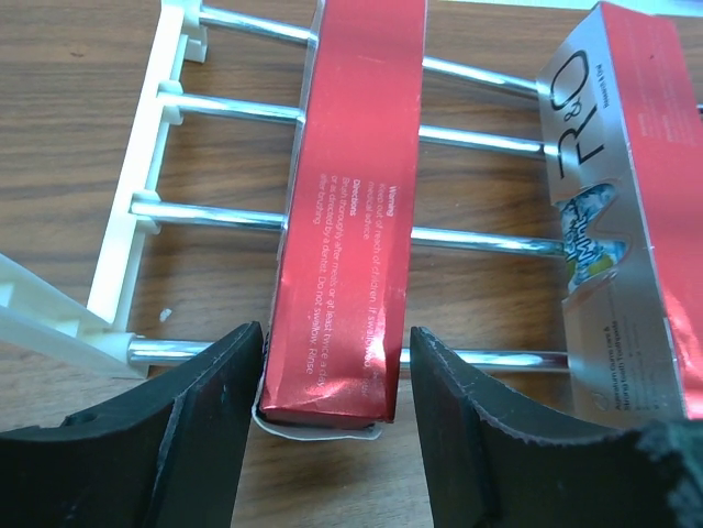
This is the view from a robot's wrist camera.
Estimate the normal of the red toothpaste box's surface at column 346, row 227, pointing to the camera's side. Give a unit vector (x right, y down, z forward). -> (0.14, -0.32, -0.94)
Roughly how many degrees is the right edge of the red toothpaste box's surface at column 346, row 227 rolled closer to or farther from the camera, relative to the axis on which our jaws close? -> Farther from the camera by 8 degrees
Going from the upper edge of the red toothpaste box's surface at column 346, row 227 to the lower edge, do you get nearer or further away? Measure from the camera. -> Nearer
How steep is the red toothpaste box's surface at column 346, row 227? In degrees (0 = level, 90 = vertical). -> 3 degrees
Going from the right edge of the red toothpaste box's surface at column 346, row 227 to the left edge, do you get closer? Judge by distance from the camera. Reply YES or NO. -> YES
